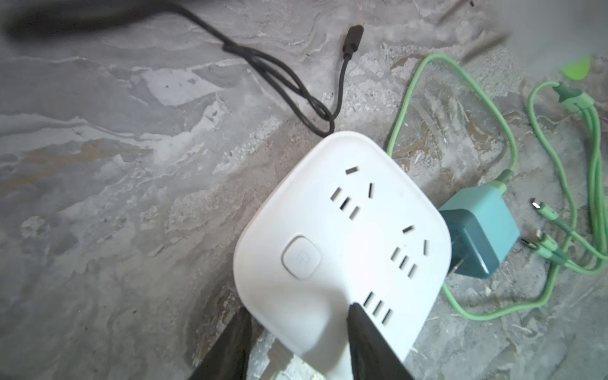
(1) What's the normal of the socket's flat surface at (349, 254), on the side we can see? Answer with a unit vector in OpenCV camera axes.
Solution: x=0.28, y=-0.11, z=-0.95
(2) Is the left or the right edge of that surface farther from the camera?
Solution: right
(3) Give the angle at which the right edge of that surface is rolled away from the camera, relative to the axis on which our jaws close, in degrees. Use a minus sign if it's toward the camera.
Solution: 14
